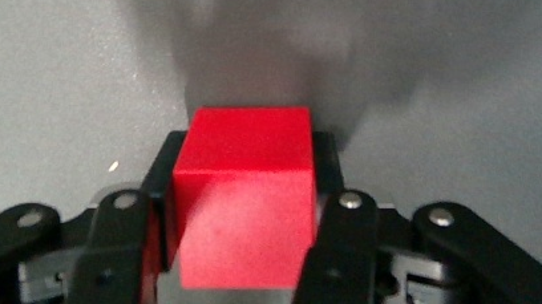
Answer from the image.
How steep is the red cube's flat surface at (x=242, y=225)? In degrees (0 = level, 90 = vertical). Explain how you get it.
Normal (right, down, forward): [-0.01, 0.47, -0.88]
Up: [-0.06, 0.61, -0.79]
Result: 10 degrees

